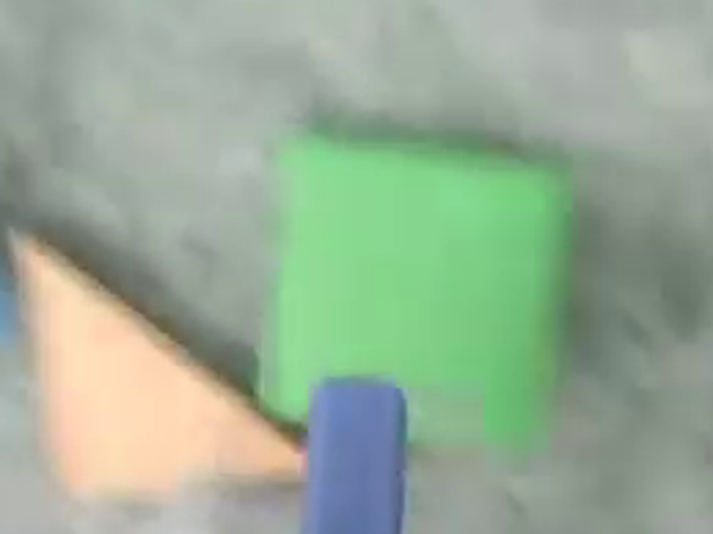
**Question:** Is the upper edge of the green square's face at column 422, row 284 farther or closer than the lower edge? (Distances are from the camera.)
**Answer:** Closer

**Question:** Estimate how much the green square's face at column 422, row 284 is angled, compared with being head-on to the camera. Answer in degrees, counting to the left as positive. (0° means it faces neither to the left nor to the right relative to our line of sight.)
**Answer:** 1

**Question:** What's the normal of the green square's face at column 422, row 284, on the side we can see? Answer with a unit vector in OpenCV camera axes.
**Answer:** [-0.07, 0.18, -0.98]

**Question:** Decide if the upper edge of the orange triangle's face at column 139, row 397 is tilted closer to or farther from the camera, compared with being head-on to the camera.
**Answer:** Closer to the camera

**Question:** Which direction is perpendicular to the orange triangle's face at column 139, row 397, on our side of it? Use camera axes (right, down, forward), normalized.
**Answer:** [-0.04, 0.23, -0.97]

